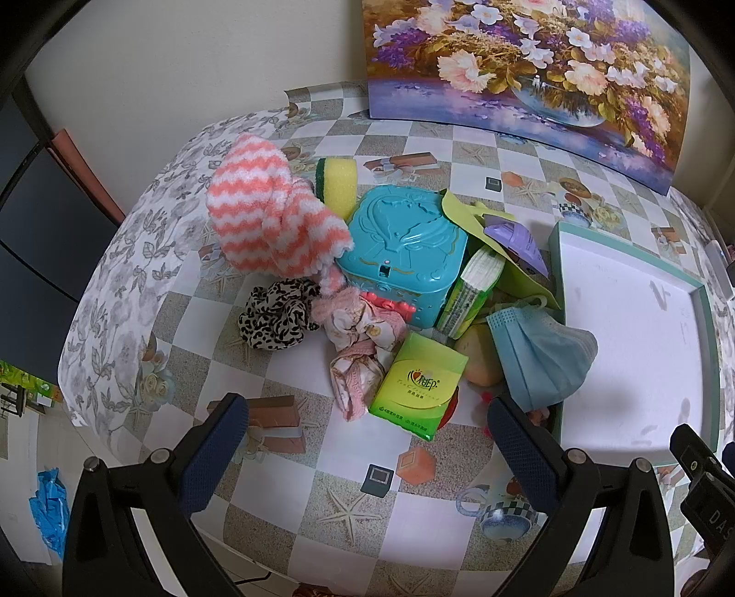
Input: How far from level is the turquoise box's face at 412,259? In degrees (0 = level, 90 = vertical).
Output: 3°.
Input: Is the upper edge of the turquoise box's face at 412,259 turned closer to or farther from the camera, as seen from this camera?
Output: Farther from the camera.
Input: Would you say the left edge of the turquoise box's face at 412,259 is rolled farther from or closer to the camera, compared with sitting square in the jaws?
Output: Farther from the camera.
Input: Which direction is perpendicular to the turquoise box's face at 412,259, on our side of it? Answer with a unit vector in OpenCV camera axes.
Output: (-0.14, -0.40, -0.91)
